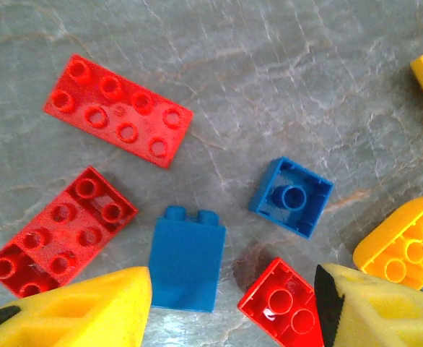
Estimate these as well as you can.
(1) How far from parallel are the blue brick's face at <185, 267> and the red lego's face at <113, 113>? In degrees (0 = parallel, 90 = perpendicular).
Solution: 3 degrees
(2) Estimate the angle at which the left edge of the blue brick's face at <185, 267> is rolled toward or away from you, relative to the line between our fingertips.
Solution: 9 degrees toward
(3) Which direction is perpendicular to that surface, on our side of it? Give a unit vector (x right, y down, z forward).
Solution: (0.07, -0.05, -1.00)
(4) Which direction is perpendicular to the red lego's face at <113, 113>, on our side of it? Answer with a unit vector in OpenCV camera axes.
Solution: (0.12, -0.06, -0.99)
